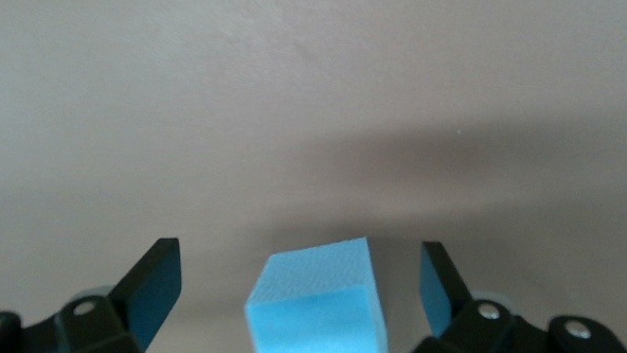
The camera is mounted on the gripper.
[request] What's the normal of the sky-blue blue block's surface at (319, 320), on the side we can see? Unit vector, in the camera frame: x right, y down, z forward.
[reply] [-0.12, 0.11, -0.99]
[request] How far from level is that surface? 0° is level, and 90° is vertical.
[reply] 7°
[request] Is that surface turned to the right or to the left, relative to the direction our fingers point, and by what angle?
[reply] left by 5°
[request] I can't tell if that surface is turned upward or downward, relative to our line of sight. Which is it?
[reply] down
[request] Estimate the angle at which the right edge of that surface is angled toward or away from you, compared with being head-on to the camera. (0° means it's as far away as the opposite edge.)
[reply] toward by 7°
